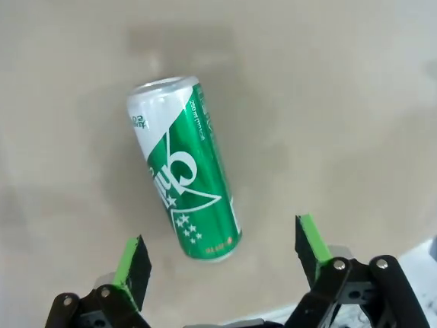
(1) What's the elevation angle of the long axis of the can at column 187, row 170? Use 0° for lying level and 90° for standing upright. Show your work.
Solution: Ends: upper column 158, row 80; lower column 218, row 260
Axis, lower to upper (right, down, forward): (-0.26, -0.89, -0.38)
Up: (0.21, 0.33, -0.92)
Result: 0°.
